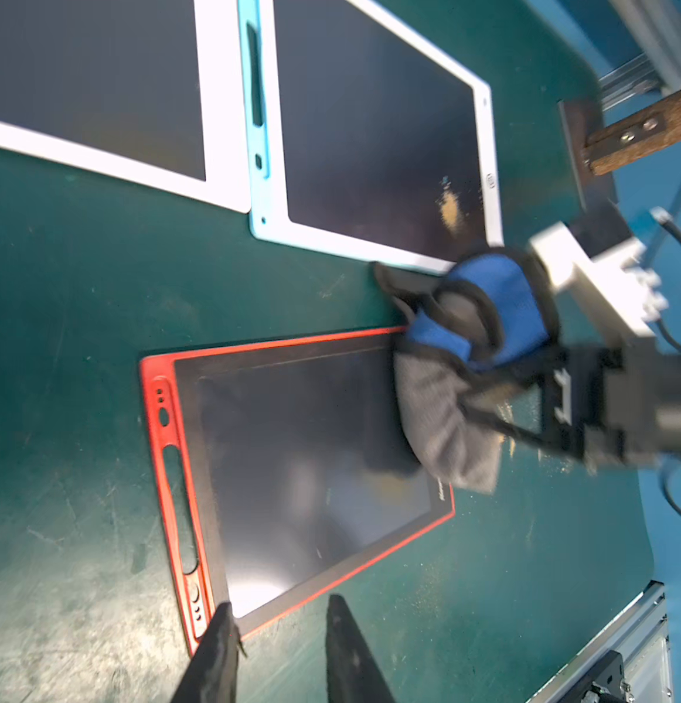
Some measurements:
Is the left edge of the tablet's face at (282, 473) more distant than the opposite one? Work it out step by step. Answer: Normal (right, down, forward): (0.67, -0.11, -0.74)
Result: no
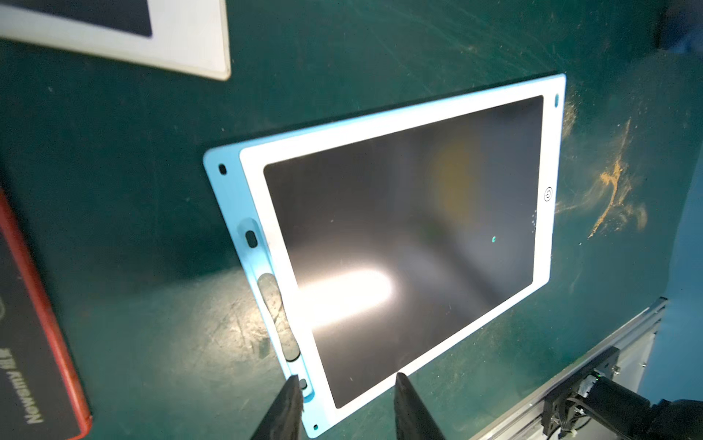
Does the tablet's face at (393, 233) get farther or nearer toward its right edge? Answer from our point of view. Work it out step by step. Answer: Normal (right, down, forward): (0.43, 0.21, -0.88)
Result: farther
